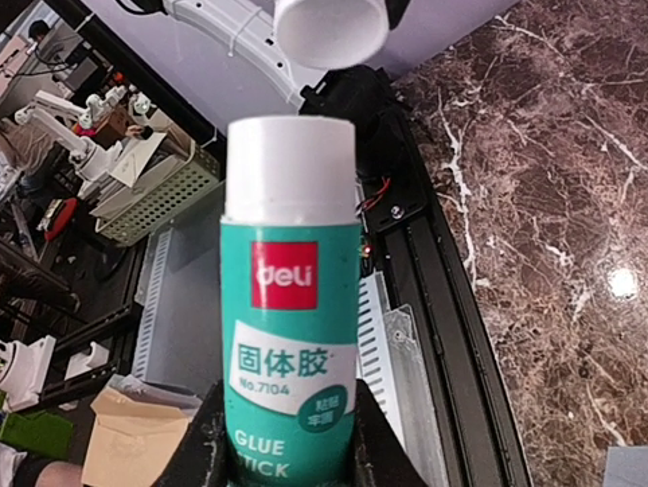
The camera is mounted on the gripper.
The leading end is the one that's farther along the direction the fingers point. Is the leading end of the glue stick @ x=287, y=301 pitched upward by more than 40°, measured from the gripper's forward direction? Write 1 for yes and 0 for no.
1

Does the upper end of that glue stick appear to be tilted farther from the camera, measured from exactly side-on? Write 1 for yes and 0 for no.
0

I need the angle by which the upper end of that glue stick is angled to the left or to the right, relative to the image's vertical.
to the right by 2°

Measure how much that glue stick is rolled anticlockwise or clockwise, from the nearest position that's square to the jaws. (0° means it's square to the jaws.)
clockwise by 2°

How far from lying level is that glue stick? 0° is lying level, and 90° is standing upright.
33°

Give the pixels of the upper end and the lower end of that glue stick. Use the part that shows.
x=292, y=116 and x=282, y=486

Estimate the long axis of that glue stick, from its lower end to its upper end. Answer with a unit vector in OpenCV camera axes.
[0.03, -1.00, -0.07]

